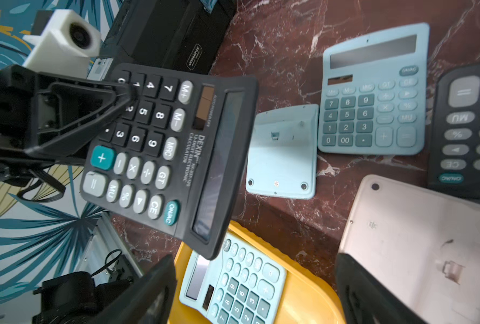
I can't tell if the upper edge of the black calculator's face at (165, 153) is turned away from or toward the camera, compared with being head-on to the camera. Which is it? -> Away
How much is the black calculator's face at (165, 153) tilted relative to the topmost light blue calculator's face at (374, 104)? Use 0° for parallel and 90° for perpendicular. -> 20 degrees
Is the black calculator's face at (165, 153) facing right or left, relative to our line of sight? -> Left
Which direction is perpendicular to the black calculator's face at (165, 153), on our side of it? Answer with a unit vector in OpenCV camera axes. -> x=-0.30, y=-0.10, z=-0.95
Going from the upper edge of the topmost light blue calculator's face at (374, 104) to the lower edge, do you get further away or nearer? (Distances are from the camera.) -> Nearer
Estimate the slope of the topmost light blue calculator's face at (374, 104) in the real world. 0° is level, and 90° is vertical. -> 8 degrees
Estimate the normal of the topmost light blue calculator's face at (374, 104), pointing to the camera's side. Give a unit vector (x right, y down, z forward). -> x=-0.60, y=-0.14, z=-0.79
